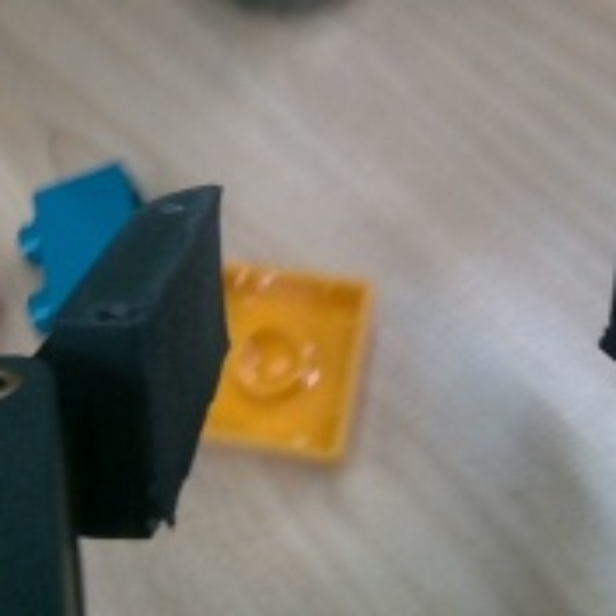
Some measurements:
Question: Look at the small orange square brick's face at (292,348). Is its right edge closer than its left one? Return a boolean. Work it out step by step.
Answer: Normal (right, down, forward): (-0.14, -0.28, -0.95)
Result: true

